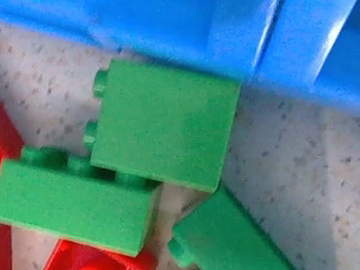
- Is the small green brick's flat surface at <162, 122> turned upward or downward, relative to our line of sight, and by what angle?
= Up by 2°.
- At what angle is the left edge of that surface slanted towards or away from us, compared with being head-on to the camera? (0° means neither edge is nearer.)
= Away by 8°.
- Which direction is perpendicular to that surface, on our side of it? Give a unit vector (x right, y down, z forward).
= x=-0.10, y=-0.01, z=-0.99
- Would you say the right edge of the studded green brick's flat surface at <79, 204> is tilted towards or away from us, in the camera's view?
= Towards.
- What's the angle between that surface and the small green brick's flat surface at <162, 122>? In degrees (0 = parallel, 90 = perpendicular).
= 2°.
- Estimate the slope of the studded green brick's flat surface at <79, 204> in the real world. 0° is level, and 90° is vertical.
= 0°.
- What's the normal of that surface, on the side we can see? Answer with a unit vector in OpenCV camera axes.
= x=-0.10, y=0.01, z=-0.99
